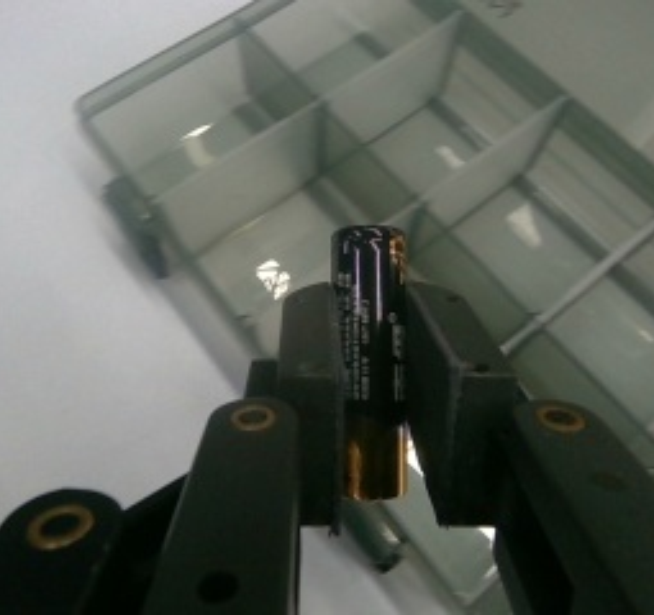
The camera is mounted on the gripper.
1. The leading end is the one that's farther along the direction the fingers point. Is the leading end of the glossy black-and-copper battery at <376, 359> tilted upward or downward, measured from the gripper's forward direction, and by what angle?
Up by 64°
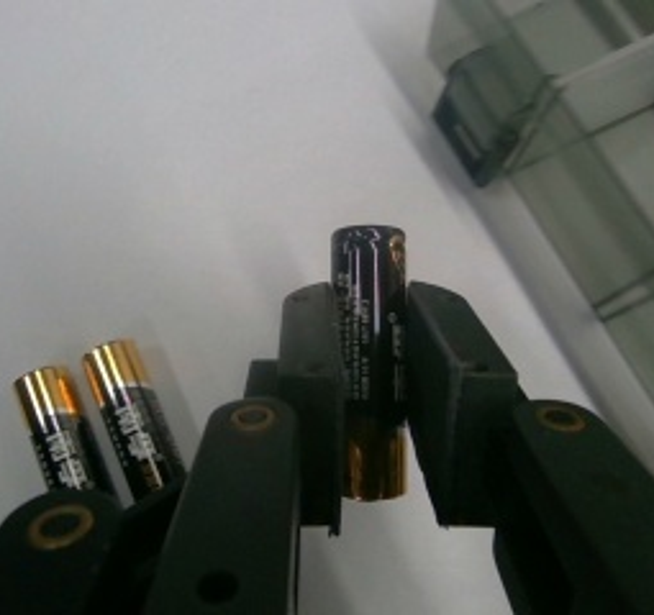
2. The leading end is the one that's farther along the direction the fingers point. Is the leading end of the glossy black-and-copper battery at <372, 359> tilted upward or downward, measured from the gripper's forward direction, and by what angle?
Up by 70°
